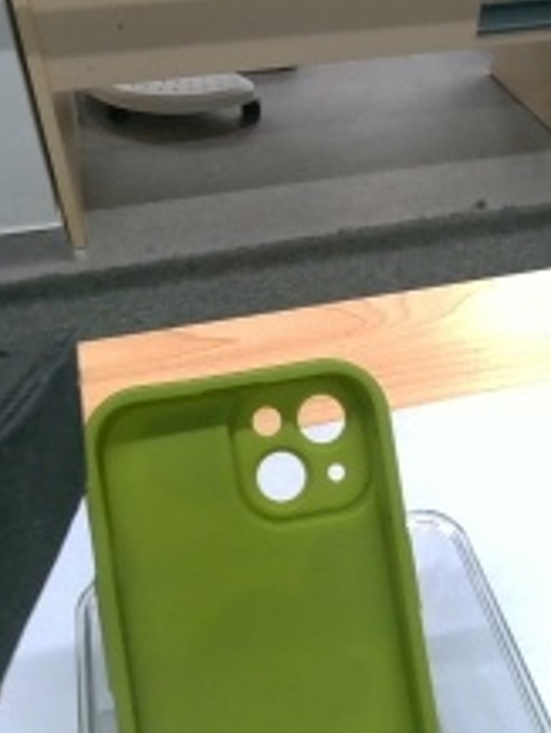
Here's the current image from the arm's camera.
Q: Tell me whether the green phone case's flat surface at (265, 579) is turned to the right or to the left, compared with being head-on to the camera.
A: Right
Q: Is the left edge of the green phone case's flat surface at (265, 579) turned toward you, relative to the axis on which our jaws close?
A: Yes
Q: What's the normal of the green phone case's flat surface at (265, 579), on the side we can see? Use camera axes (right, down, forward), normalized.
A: (0.16, -0.05, -0.99)
